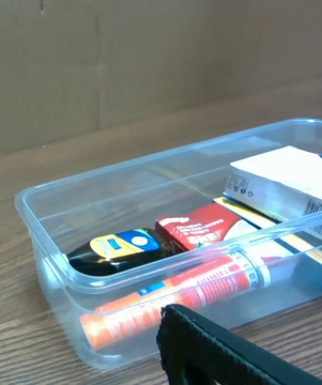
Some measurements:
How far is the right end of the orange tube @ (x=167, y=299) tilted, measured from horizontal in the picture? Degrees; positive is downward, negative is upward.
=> -22
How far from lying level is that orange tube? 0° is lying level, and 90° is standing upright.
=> 1 degree
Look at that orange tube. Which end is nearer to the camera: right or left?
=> left
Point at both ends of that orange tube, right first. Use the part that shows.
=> (x=262, y=260) and (x=85, y=332)
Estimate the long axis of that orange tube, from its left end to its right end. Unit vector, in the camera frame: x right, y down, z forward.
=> x=0.77, y=-0.29, z=0.58
